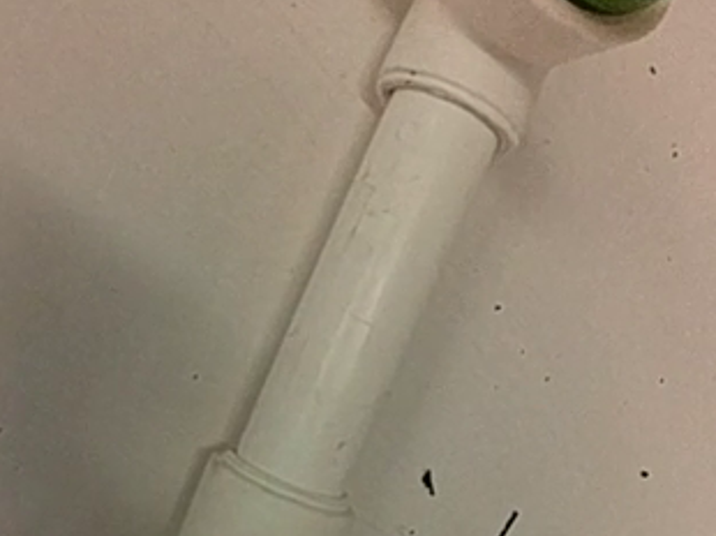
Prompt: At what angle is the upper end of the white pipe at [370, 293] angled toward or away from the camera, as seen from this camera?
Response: 4° away

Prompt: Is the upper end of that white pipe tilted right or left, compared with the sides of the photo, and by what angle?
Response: 22° right

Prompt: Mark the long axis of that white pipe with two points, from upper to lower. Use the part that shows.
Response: [448, 102] and [292, 485]

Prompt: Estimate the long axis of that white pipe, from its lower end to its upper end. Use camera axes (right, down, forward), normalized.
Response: (0.37, -0.92, 0.09)

